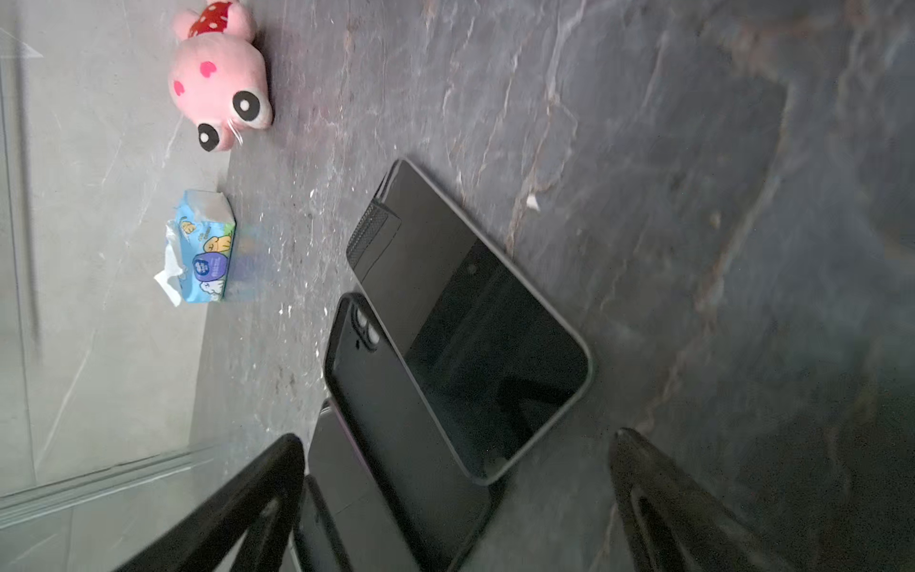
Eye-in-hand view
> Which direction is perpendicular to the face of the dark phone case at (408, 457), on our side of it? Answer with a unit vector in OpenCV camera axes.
x=-0.67, y=-0.01, z=-0.74
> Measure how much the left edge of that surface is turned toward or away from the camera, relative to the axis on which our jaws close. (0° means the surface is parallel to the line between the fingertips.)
43 degrees away
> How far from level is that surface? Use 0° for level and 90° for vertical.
1 degree
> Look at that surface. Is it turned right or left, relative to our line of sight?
left
